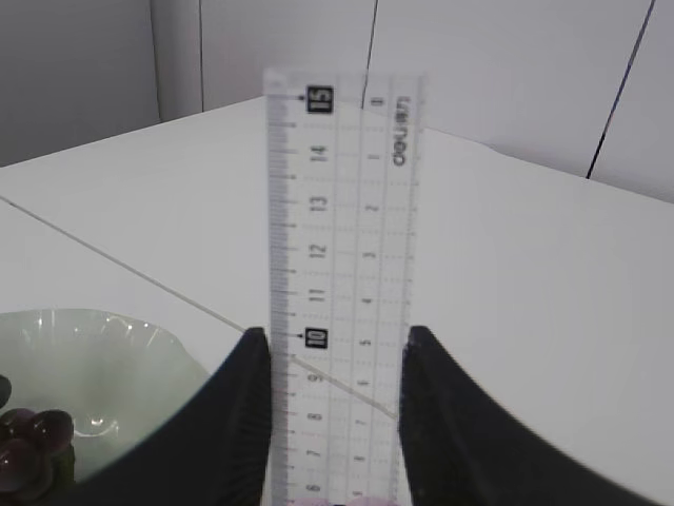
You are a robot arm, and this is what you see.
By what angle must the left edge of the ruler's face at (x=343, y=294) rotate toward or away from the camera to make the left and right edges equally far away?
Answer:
Turn it 2° toward the camera.
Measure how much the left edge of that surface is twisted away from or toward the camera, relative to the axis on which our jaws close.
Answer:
4° away from the camera.
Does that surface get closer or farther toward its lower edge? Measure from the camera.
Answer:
Farther.
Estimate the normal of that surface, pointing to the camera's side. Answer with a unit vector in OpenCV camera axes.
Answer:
x=-0.04, y=0.33, z=-0.94
